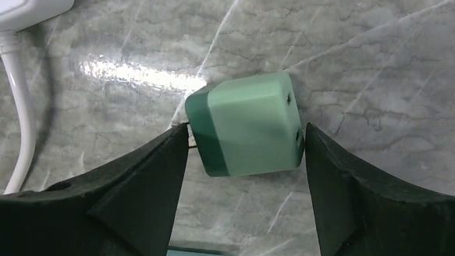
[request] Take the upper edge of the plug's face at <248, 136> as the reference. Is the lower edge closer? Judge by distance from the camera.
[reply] no
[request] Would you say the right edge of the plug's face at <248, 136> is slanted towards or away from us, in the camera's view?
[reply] towards
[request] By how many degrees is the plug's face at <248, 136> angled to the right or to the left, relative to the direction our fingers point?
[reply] left by 7°
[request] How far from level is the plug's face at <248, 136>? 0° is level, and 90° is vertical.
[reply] 5°
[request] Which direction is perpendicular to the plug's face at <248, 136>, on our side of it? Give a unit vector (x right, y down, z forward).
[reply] [-0.20, 0.44, -0.87]
